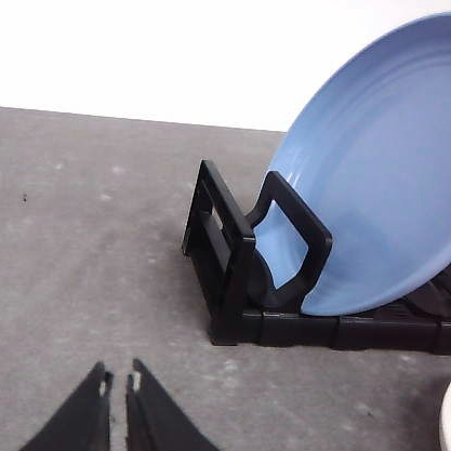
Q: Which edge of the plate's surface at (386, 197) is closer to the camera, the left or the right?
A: The right edge.
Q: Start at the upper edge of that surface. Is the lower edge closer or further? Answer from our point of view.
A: Closer.
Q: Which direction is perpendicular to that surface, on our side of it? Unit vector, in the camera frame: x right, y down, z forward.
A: (-0.82, -0.38, -0.42)
